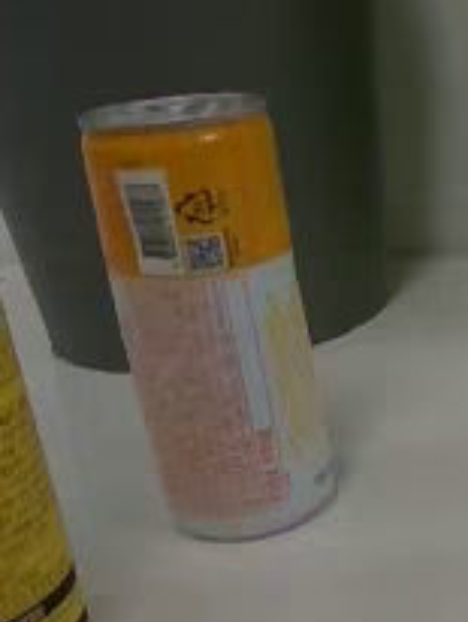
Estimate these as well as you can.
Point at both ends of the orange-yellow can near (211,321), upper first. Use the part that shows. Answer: (159,98) and (261,534)
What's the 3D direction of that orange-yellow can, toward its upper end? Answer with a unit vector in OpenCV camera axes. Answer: x=-0.19, y=-0.93, z=-0.30
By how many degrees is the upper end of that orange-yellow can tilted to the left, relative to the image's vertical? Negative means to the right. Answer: 13
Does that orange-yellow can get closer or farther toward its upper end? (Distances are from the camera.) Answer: closer
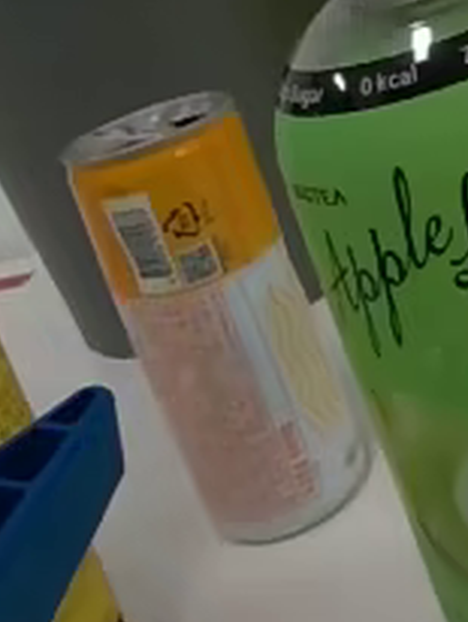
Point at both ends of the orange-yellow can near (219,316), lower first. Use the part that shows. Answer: (302,528) and (140,110)
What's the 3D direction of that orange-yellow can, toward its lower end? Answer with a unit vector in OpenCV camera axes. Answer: x=0.34, y=0.87, z=0.36
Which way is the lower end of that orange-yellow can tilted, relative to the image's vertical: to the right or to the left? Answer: right
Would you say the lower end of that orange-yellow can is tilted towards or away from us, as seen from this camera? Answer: away
